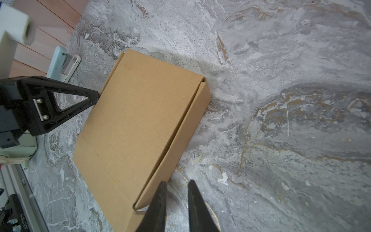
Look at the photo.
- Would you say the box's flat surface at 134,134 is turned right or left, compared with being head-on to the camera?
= Left.
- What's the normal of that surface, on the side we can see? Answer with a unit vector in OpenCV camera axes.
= [-0.37, -0.22, -0.90]
